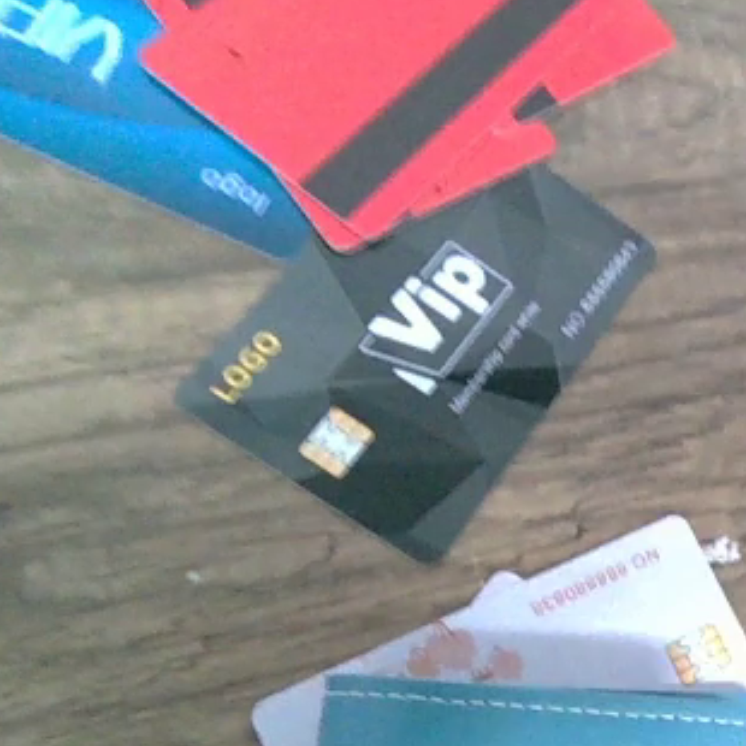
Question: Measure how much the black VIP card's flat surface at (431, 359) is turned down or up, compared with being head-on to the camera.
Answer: up by 25 degrees

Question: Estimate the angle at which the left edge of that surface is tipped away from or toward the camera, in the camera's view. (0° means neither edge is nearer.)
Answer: toward by 5 degrees

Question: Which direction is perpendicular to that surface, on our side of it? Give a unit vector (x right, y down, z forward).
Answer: (0.03, -0.41, -0.91)

